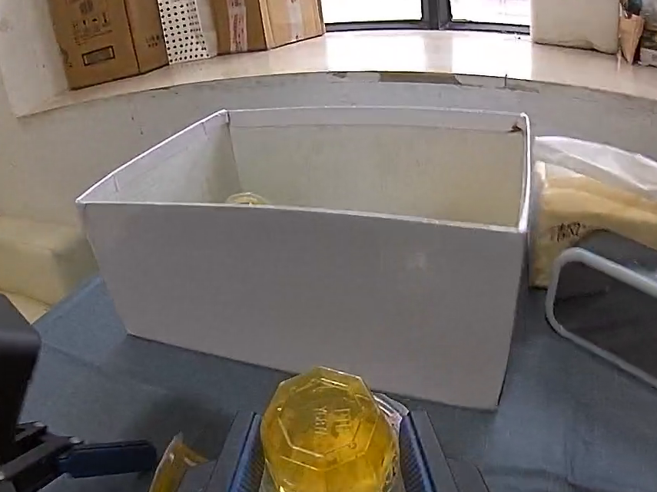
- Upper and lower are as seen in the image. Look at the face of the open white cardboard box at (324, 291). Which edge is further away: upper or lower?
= The lower edge.
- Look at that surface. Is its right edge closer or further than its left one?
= Closer.
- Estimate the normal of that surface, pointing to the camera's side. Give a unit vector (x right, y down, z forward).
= (-0.36, 0.51, -0.79)
